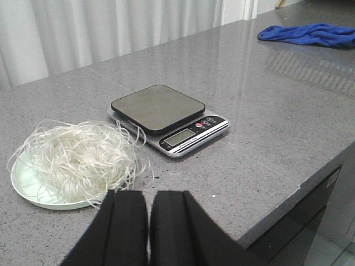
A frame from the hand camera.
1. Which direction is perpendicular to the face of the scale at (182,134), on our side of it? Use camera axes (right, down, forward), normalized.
(0.09, -0.79, -0.60)
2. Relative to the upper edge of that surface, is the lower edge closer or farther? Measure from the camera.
closer
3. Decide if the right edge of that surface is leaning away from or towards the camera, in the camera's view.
away
